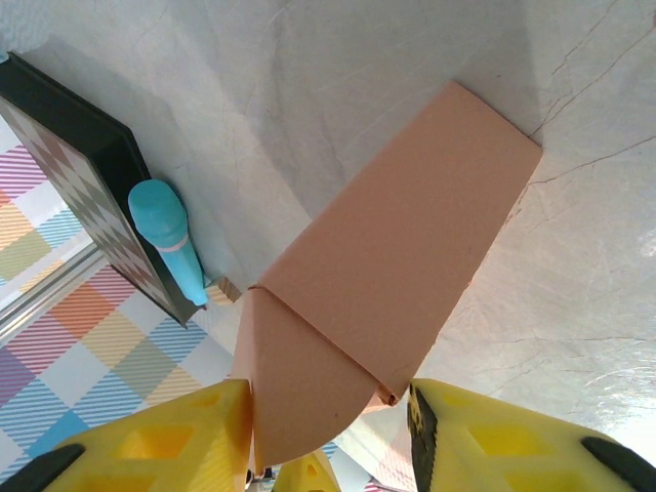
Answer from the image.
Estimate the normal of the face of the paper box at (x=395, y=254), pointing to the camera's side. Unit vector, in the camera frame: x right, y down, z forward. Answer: x=0.24, y=-0.39, z=-0.89
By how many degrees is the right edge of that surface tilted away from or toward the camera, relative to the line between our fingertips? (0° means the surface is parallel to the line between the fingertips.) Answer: Away from the camera by 14°.
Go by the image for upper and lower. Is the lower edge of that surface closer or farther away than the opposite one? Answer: Closer.
